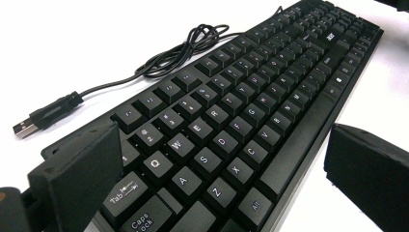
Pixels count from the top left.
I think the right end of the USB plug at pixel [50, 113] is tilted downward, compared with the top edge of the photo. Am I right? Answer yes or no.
No

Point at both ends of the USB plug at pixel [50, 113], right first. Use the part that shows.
[80, 95] and [15, 134]

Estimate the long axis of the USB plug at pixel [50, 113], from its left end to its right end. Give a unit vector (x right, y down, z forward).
(0.65, -0.60, 0.47)

